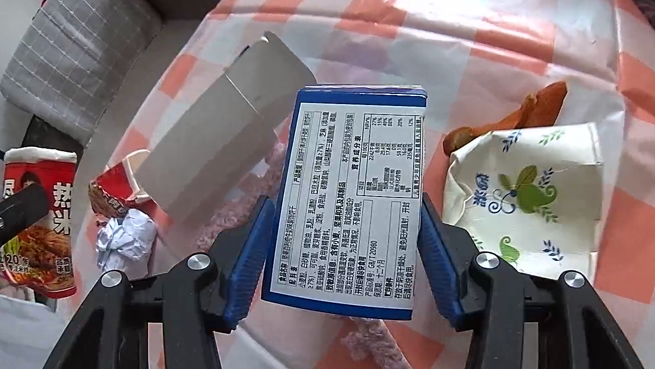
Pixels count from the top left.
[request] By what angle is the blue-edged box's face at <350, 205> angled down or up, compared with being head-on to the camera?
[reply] up by 11 degrees
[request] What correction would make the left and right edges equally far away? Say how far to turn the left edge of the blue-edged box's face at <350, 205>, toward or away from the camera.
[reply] turn it toward the camera by 8 degrees
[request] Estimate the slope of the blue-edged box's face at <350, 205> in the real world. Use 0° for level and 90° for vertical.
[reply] 13 degrees
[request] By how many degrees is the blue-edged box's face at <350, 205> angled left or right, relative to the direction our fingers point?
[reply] left by 12 degrees
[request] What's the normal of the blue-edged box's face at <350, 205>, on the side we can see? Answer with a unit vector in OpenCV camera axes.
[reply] (-0.21, -0.26, -0.94)
